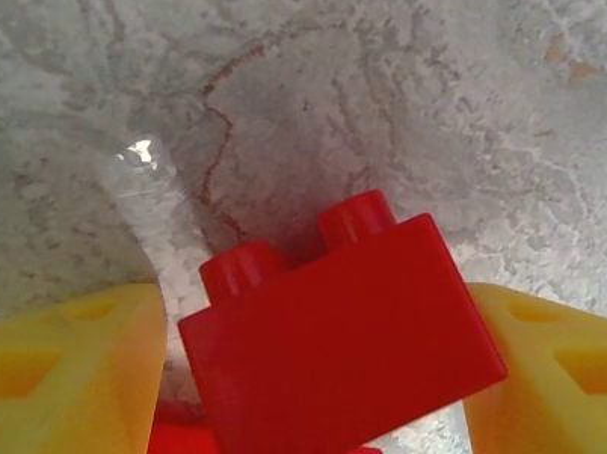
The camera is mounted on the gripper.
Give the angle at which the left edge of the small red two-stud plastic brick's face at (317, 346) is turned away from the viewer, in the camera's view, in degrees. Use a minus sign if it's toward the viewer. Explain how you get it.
Normal (right, down, forward): (-0.06, -0.13, -0.99)
Result: 2

